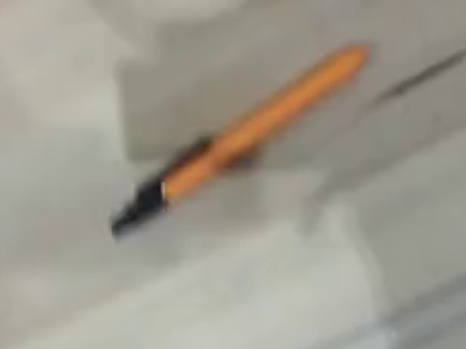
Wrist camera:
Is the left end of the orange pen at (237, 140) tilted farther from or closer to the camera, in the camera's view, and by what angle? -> farther by 6 degrees
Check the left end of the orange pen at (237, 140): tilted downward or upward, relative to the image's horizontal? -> down
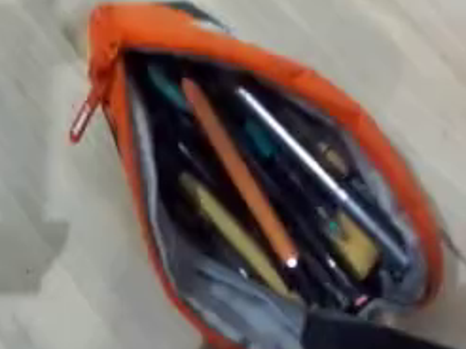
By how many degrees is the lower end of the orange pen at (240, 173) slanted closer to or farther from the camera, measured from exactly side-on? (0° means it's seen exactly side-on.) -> closer by 16 degrees
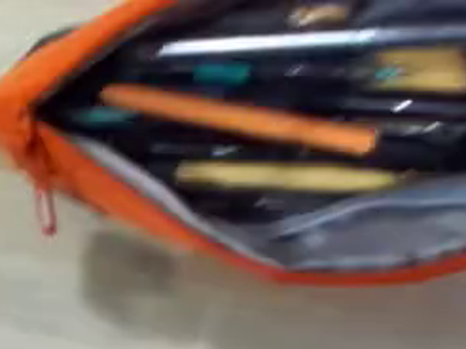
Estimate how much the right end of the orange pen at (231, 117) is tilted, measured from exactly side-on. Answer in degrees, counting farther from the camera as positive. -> -13
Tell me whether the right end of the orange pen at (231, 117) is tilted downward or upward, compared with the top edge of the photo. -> down
